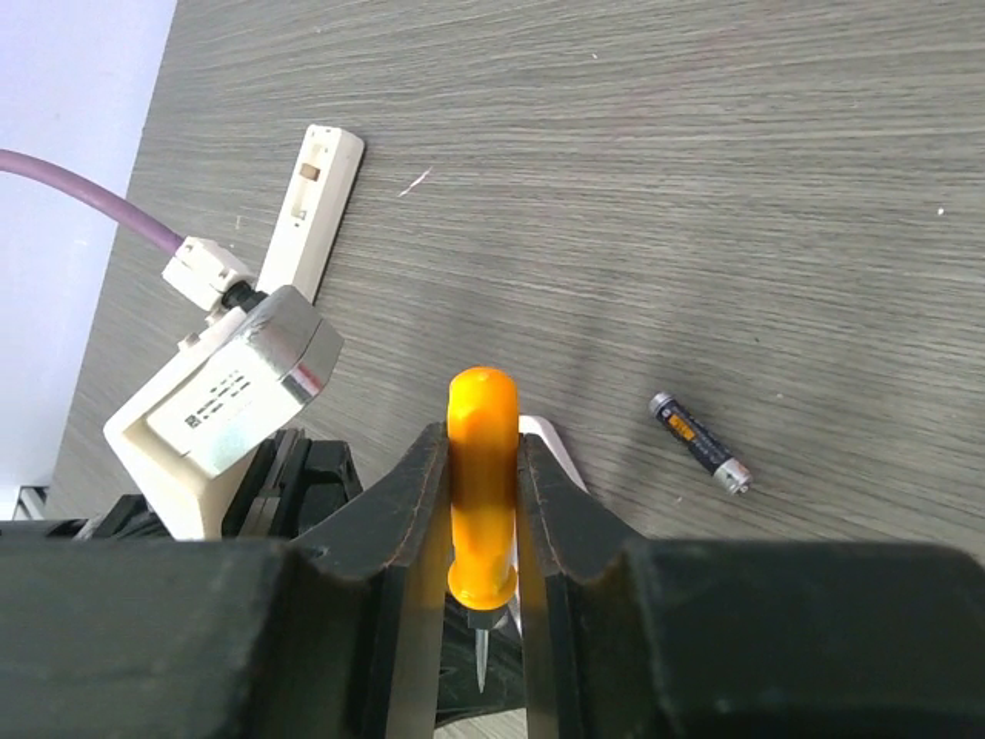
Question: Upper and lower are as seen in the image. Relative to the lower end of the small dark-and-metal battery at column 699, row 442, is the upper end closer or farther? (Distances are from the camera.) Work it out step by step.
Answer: Ends: upper column 654, row 396; lower column 747, row 490
Axis, lower to upper (right, down, forward): (-0.51, -0.64, 0.57)
Result: farther

